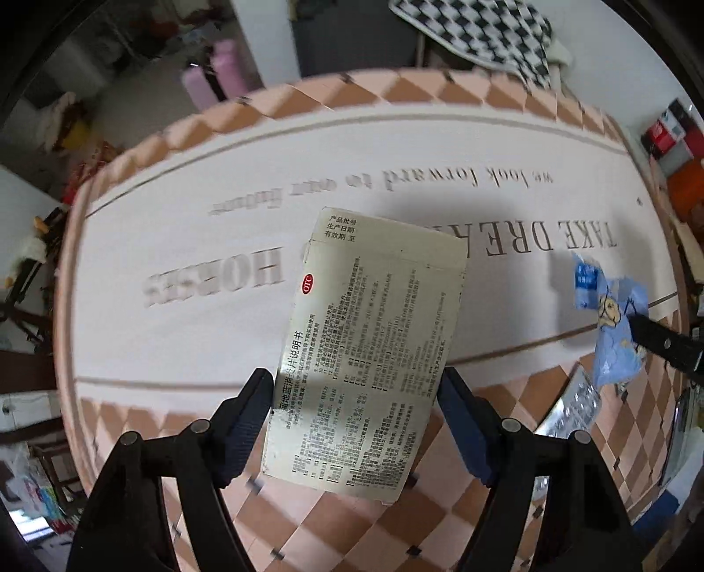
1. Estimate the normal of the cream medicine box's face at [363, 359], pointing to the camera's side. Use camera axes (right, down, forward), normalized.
[-0.03, -0.12, -0.99]
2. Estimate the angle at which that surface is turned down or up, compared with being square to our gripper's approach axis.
20 degrees up
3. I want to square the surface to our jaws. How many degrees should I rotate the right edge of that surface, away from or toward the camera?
turn it 2 degrees away from the camera
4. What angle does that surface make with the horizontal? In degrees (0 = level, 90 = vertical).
6 degrees
